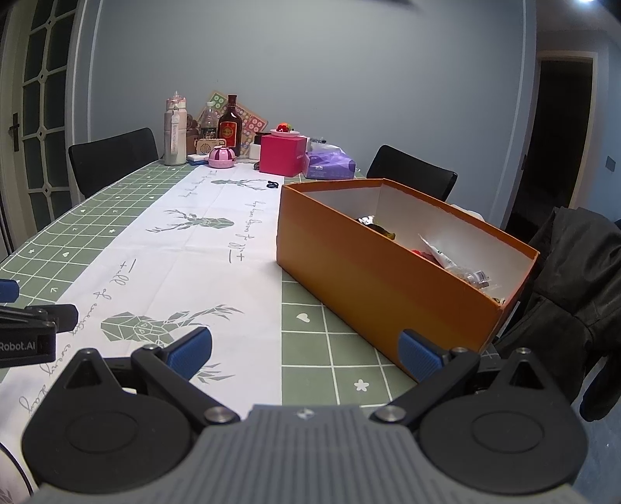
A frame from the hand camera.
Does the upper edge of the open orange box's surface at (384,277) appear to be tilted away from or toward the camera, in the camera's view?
toward the camera
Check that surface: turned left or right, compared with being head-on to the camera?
left
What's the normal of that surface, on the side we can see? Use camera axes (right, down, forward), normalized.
[-0.78, 0.19, -0.59]
